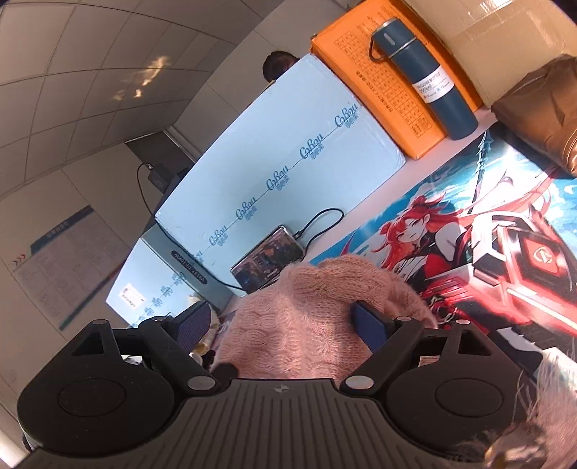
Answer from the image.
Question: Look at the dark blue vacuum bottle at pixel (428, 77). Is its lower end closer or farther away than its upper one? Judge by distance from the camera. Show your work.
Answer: Ends: lower (468, 135); upper (381, 24)
Axis, upper to lower (right, down, forward): x=0.69, y=0.68, z=0.24
Result: Farther away

